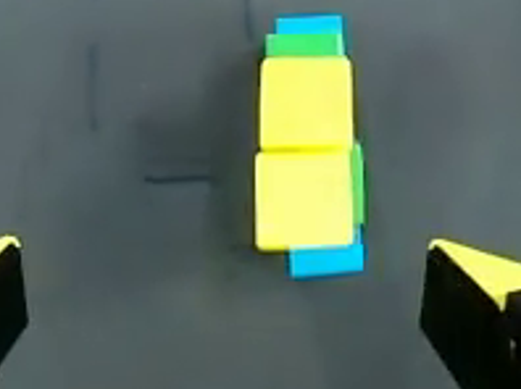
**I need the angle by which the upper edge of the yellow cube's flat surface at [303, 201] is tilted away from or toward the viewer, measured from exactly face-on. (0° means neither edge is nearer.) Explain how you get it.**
Normal (right, down, forward): [-0.02, -0.09, -1.00]
Result: away by 5°

